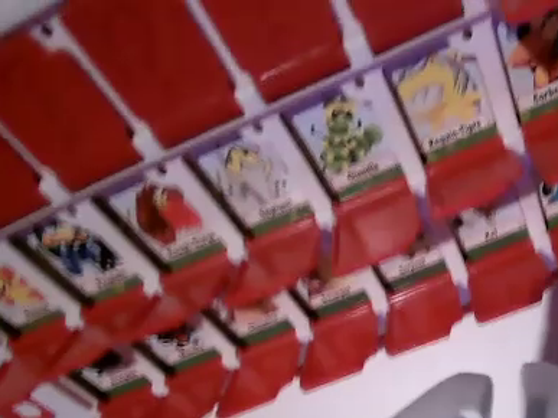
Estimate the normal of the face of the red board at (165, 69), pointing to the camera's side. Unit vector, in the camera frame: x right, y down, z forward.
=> (-0.14, 0.47, -0.87)
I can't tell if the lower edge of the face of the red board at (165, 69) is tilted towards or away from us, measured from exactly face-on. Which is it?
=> away
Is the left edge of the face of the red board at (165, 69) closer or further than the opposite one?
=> further
